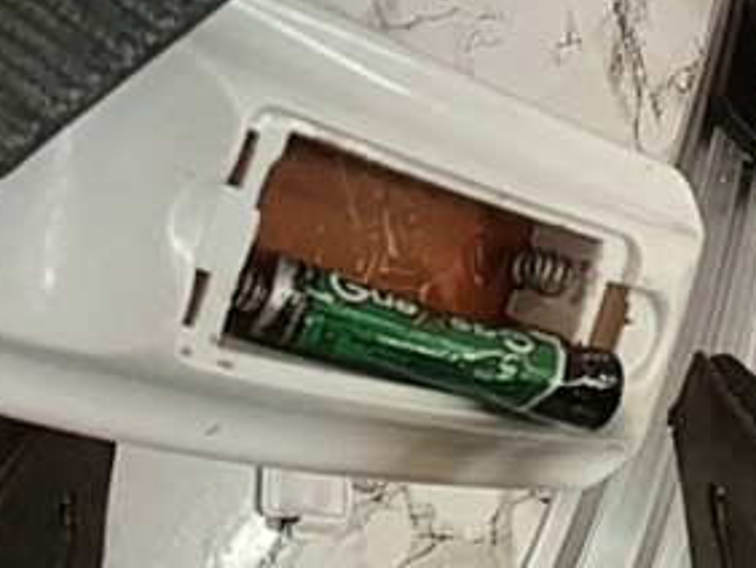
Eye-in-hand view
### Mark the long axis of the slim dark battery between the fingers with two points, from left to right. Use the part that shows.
<238, 285> and <620, 397>

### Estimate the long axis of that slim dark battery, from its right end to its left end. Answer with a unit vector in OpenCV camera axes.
(-0.83, -0.29, -0.48)

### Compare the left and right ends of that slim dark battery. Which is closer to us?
the left end

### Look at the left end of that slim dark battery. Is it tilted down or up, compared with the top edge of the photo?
up

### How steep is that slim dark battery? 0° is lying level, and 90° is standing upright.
1 degree

